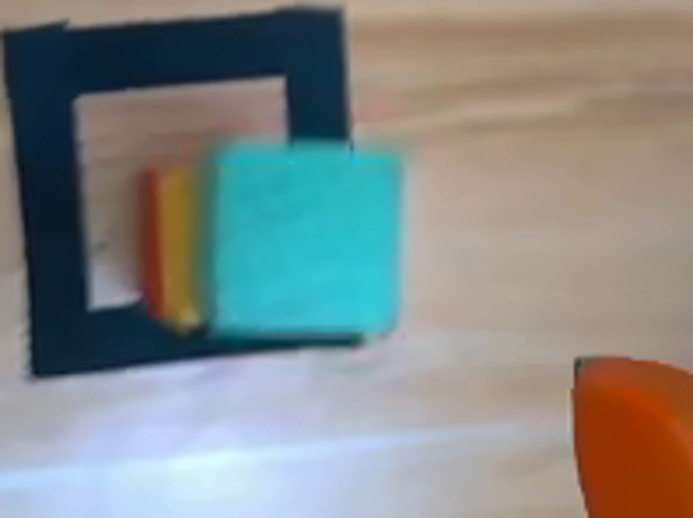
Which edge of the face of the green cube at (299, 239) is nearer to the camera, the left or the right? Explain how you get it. Normal (right, down, forward): x=0.25, y=0.05, z=-0.97
Result: Left
